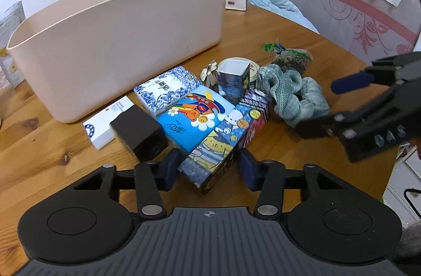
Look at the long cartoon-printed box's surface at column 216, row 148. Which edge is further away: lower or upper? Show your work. Normal (right, down, forward): (0.02, -0.55, -0.84)
Result: Upper
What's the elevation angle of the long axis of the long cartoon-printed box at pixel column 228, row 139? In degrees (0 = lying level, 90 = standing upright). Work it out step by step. Ends: upper column 266, row 95; lower column 188, row 181
Axis, lower to upper (right, down, forward): (0.64, -0.65, 0.42)
Up: (-0.01, -0.56, -0.83)
Result: 1 deg
